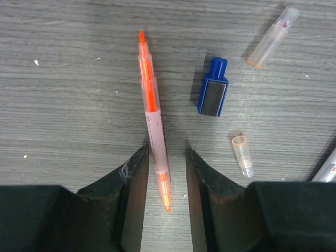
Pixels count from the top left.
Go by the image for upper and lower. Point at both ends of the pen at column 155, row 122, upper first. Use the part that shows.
column 141, row 31 and column 168, row 211

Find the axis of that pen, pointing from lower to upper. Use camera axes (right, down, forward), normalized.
x=-0.11, y=-0.90, z=-0.43

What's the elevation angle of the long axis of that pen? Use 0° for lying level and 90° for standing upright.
1 degree.

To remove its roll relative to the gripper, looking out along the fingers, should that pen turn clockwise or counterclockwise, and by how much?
Turn it CW by 8 degrees.

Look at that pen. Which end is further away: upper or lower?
Lower.

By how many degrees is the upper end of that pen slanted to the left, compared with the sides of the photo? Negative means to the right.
9

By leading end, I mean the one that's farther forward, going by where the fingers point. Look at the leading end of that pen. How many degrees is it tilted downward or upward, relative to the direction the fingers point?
Up by 65 degrees.

